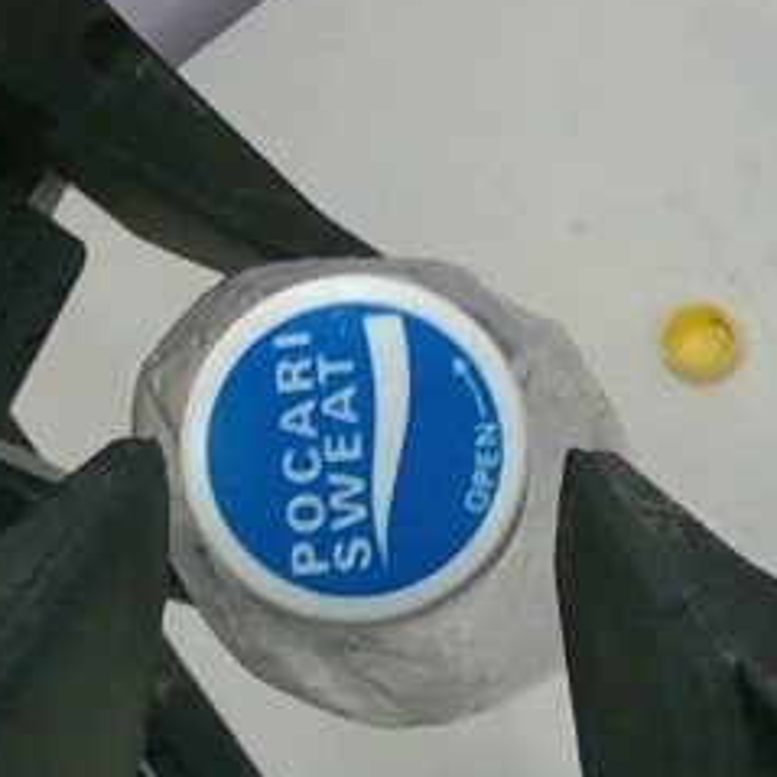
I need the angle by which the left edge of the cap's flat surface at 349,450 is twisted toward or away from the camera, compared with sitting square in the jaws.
Away from the camera by 4°.

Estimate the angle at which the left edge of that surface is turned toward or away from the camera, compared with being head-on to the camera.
Away from the camera by 6°.

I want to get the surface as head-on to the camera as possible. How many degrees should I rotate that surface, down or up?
Turn it down by 3°.

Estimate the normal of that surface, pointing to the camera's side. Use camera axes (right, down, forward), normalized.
x=-0.07, y=-0.10, z=-0.99

